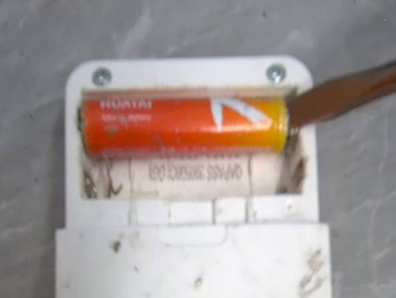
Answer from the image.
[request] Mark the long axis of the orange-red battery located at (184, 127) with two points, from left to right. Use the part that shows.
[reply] (79, 127) and (288, 126)
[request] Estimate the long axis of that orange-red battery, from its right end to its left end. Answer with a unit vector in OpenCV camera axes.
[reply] x=-1.00, y=0.01, z=-0.01
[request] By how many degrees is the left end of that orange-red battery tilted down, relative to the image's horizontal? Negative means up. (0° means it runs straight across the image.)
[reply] 0
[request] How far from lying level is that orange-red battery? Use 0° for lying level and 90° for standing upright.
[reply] 12 degrees.
